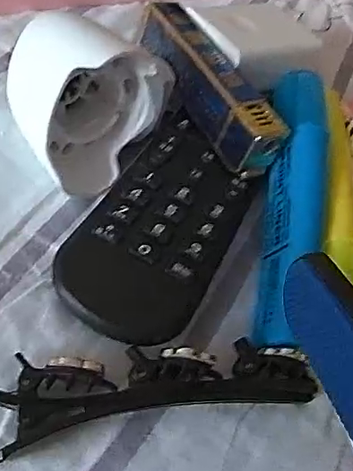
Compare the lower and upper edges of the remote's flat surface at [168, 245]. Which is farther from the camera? Upper
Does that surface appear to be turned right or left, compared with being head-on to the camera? Right
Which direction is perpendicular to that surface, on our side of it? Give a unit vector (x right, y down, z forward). [0.17, -0.55, -0.82]
